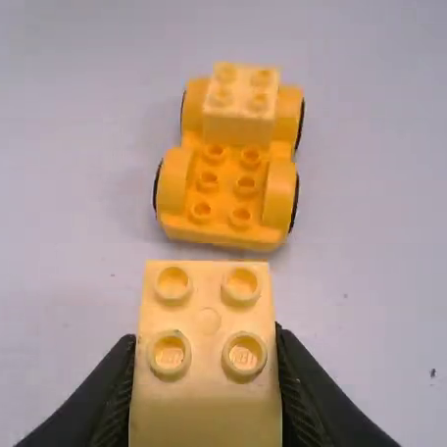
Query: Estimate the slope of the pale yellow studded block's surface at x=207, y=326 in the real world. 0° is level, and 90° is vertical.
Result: 4°.
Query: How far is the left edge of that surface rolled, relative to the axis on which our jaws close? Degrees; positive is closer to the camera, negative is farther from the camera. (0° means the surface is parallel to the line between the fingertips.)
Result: -1
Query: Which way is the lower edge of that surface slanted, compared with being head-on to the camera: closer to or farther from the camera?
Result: Closer.
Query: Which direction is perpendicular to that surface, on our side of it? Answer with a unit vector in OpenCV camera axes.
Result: [0.02, -0.45, -0.89]
